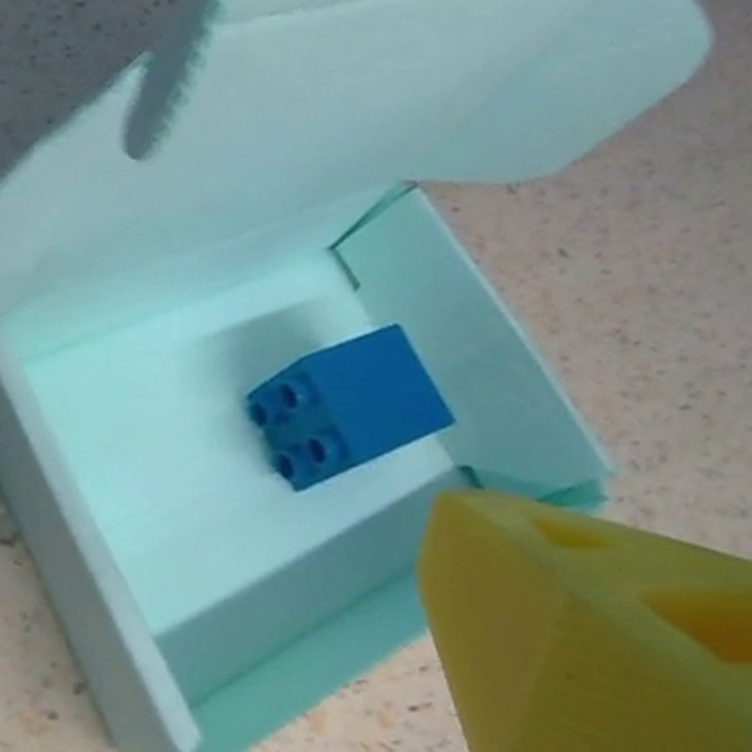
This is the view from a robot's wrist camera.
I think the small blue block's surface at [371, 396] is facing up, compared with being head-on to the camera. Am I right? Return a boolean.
true

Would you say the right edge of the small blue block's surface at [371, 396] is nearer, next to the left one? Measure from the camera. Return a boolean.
false

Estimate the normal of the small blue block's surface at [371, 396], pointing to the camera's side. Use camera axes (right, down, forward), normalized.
[0.59, -0.31, -0.74]

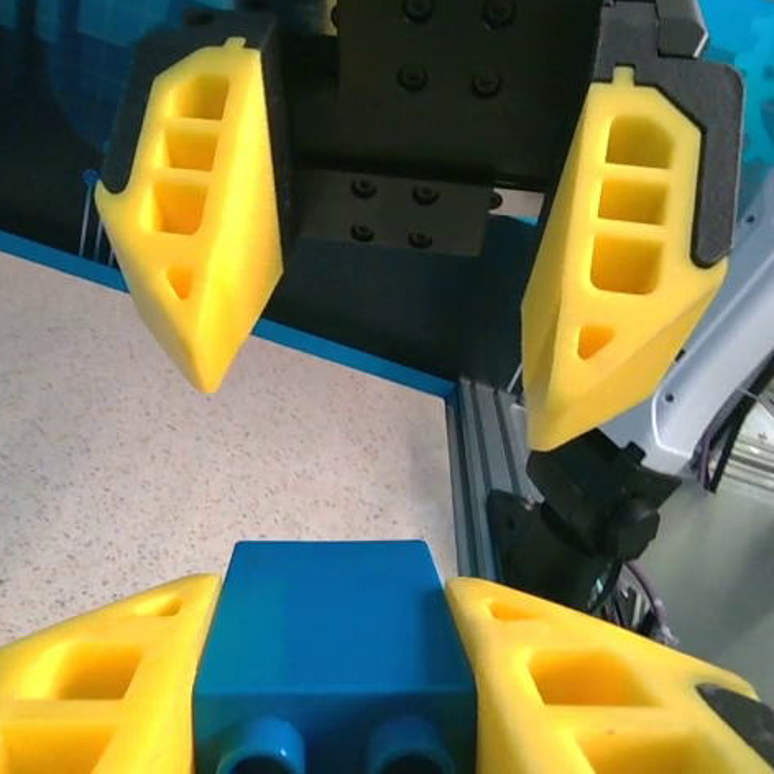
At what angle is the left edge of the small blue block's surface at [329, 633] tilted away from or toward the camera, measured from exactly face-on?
2 deg toward the camera

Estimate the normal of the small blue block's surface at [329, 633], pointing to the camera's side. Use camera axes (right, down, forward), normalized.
[0.04, -0.97, -0.24]

